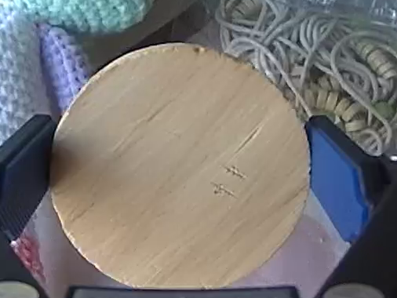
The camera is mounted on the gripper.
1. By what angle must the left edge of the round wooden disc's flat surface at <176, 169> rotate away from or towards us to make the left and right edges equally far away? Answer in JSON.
{"turn": "away", "degrees": 1}
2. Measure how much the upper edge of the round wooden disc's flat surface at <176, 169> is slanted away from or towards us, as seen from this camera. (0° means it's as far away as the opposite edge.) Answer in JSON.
{"direction": "towards", "degrees": 15}
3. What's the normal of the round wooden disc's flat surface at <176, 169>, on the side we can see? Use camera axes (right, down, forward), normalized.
x=0.06, y=0.23, z=-0.97
